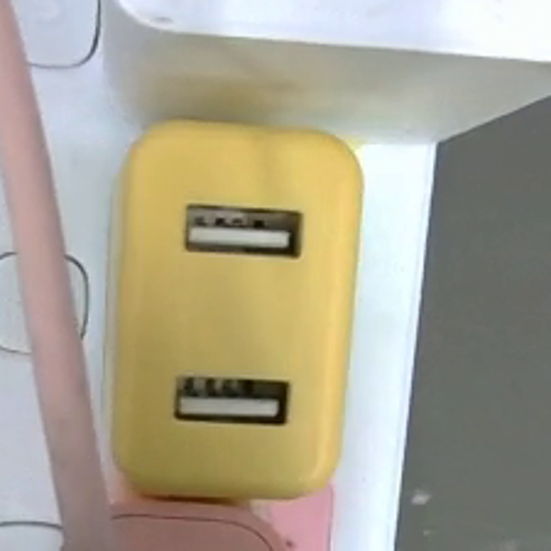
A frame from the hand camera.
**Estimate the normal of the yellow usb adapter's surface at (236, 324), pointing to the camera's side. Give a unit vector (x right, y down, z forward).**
[0.09, 0.01, -1.00]

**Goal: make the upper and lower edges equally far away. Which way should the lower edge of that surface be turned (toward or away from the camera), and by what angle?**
Turn it toward the camera by 3°.

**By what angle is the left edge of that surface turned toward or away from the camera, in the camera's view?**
Toward by 3°.

